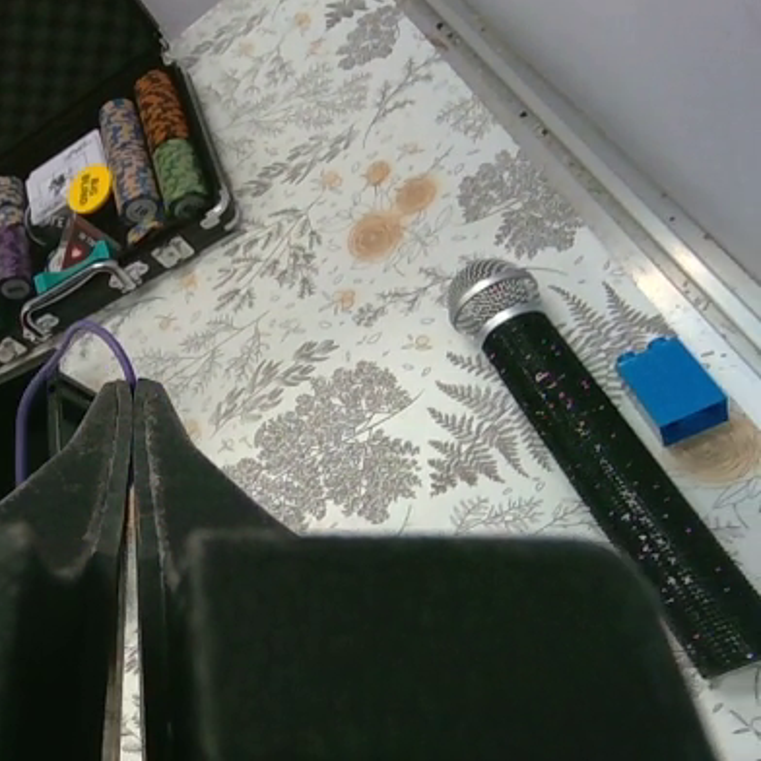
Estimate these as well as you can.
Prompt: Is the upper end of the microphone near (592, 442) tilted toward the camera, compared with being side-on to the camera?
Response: no

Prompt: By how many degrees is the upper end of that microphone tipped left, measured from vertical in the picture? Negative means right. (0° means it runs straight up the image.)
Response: 37

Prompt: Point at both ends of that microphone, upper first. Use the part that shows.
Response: (463, 268) and (758, 662)

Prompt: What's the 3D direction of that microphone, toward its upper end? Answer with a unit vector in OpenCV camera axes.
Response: (-0.42, -0.78, 0.46)

